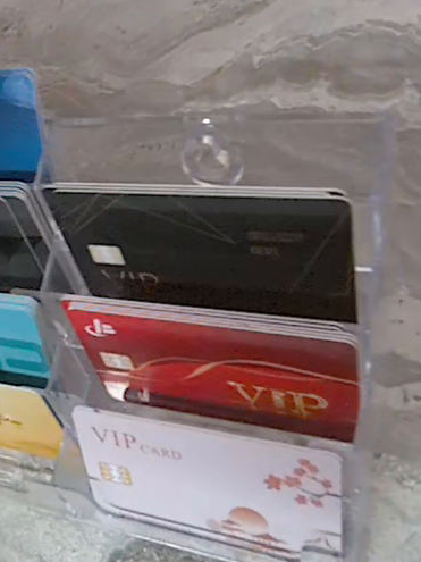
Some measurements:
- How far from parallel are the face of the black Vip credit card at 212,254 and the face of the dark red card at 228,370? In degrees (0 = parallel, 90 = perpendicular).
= 1°
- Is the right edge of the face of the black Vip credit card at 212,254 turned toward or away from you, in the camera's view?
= toward me
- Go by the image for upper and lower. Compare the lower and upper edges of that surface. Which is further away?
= the lower edge
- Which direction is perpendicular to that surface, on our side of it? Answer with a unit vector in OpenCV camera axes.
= x=-0.24, y=0.79, z=-0.57
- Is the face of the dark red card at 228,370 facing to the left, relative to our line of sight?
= yes
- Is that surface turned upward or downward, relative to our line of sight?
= downward
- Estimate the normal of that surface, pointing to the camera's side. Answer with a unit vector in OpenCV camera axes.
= x=-0.26, y=0.78, z=-0.57
